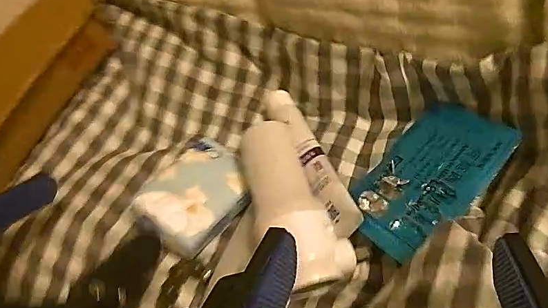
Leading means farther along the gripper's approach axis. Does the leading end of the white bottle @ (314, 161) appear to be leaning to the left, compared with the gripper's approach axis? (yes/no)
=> yes
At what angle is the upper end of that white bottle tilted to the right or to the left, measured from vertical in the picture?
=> to the left by 29 degrees
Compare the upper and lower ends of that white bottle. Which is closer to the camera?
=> the lower end
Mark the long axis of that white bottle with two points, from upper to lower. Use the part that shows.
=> (275, 89) and (355, 233)
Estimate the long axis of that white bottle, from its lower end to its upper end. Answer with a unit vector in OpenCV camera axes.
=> (-0.35, -0.73, 0.59)
